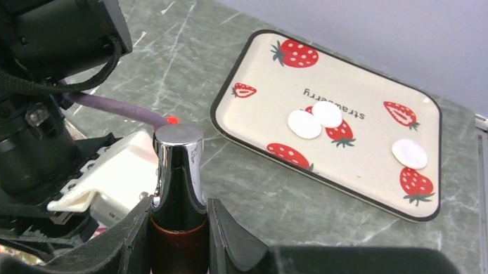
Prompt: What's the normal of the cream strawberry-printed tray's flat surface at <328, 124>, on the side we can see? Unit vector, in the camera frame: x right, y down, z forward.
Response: x=0.26, y=-0.55, z=-0.79

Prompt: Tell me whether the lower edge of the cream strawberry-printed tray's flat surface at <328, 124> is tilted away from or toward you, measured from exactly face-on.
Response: toward

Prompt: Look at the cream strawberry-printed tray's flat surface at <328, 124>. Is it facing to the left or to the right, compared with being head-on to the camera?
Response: right

